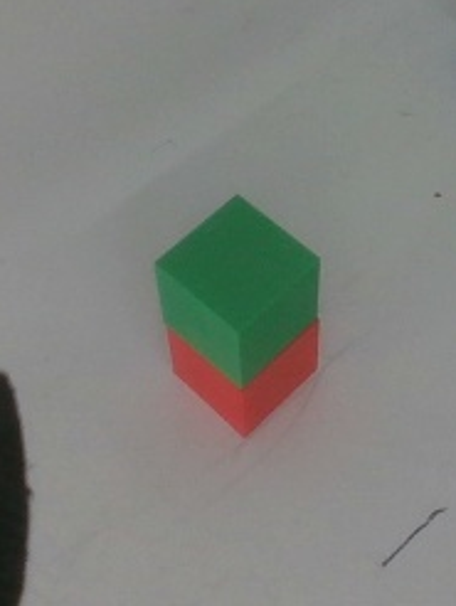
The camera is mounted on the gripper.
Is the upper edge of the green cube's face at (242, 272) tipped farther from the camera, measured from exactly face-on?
Yes.
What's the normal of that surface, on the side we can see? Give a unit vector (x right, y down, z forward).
(-0.03, -0.39, -0.92)
